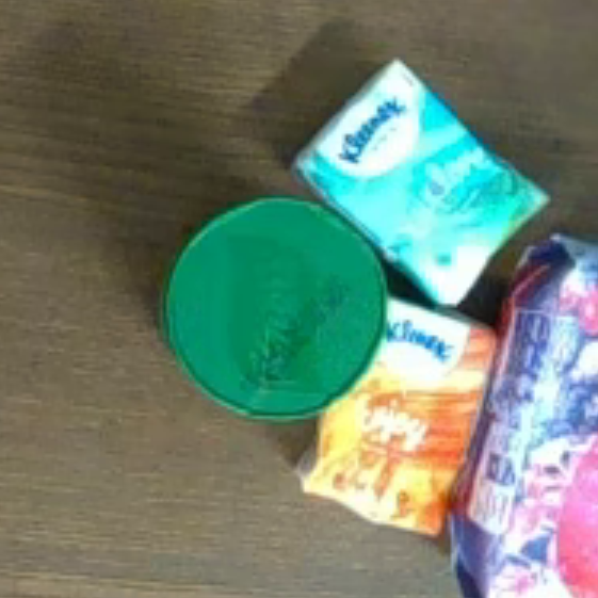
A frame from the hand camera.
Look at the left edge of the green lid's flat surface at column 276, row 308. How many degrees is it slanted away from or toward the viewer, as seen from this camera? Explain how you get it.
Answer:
Normal (right, down, forward): x=0.19, y=0.03, z=-0.98
Result: Toward by 10 deg
